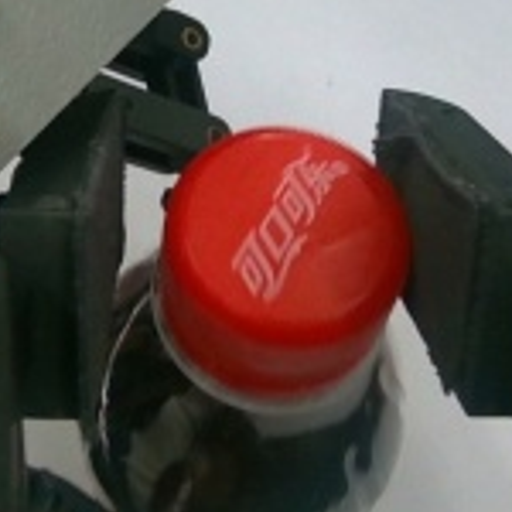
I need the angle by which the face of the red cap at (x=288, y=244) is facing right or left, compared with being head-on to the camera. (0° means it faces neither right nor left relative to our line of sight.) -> 12 degrees right.
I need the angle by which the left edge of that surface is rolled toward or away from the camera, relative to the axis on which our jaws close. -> 4 degrees toward.
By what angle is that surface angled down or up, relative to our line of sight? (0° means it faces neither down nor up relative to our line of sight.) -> 26 degrees up.
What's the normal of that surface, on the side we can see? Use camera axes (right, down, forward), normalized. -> [0.15, -0.42, -0.90]
